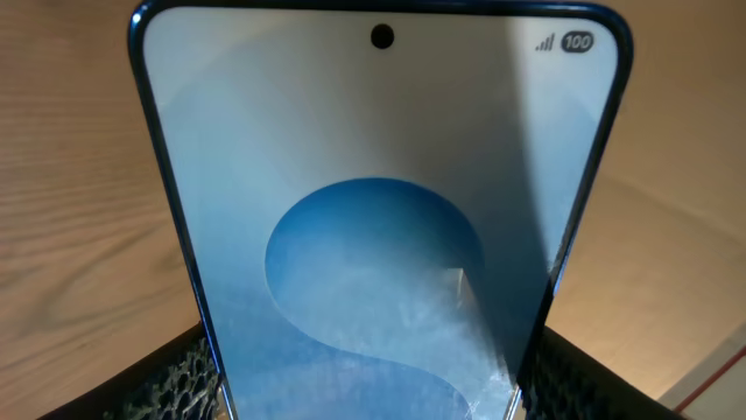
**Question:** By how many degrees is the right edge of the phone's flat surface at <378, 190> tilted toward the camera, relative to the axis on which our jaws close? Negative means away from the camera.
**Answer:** 1

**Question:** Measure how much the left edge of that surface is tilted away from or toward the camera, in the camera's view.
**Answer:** Away from the camera by 1°

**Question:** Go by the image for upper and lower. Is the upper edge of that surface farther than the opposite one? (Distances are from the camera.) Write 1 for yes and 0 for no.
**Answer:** 0

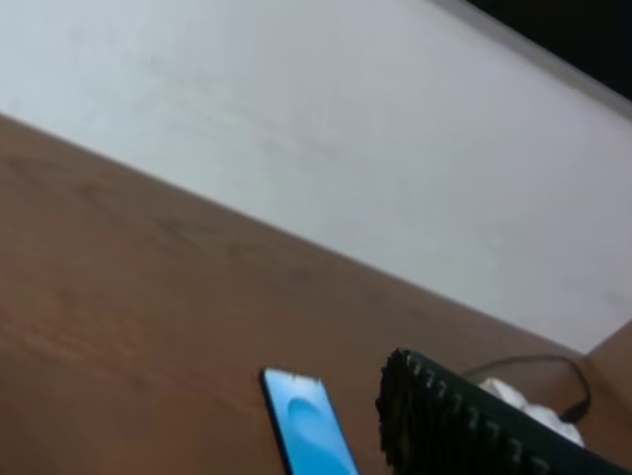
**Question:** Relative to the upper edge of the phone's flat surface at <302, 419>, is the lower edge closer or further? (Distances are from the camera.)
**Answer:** Closer

